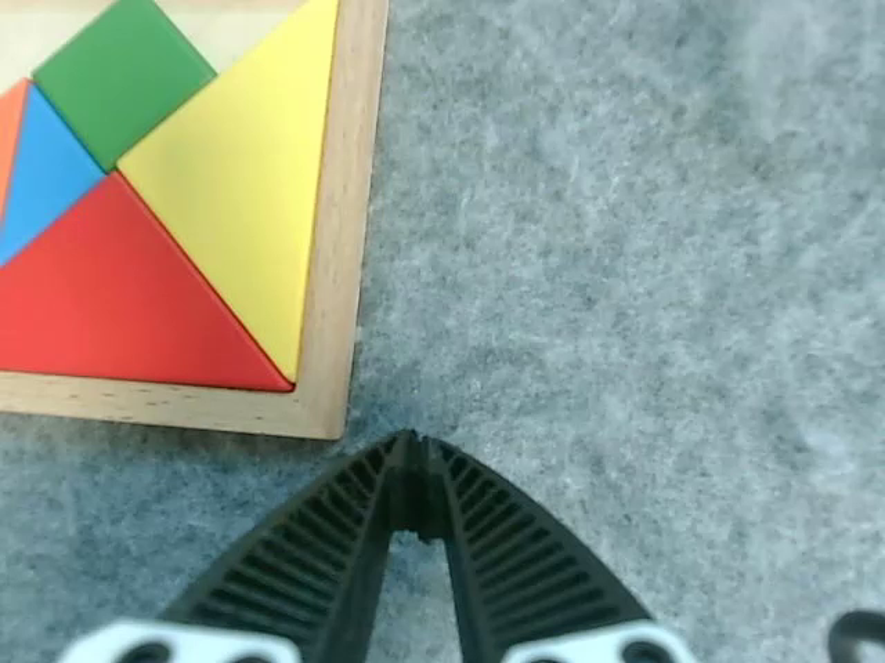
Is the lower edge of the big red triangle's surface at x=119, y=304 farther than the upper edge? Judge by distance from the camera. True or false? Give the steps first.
Normal (right, down, forward): (-0.12, -0.14, -0.98)
Result: false

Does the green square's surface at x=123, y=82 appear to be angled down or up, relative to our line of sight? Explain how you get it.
Normal (right, down, forward): (-0.10, -0.17, -0.98)
Result: up

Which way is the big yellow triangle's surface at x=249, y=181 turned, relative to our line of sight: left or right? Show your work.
Normal (right, down, forward): (-0.09, -0.15, -0.98)
Result: left

